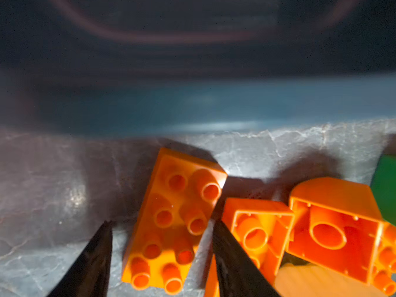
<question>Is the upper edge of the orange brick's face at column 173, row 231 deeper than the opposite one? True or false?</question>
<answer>false</answer>
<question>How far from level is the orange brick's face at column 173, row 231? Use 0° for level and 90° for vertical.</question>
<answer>7 deg</answer>
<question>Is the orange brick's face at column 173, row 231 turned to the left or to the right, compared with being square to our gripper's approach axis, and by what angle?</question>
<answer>to the right by 6 deg</answer>
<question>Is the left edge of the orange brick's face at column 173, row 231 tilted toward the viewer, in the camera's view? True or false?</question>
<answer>true</answer>
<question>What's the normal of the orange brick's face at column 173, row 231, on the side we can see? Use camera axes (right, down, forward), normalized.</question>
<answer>(0.26, 0.25, -0.93)</answer>
